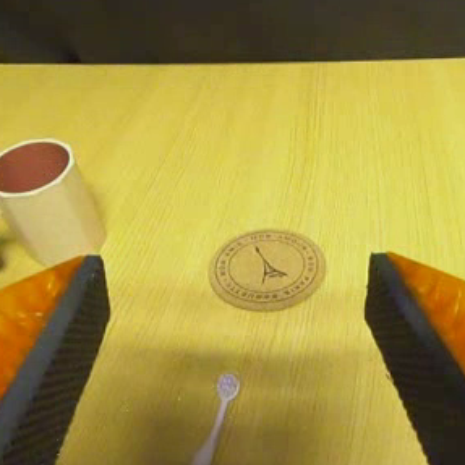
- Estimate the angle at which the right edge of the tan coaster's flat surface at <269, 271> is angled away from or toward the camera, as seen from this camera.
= 4° toward
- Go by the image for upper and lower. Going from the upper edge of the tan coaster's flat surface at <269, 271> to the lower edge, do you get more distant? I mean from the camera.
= No
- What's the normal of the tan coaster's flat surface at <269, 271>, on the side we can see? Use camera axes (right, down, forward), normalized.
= (-0.11, -0.64, -0.76)
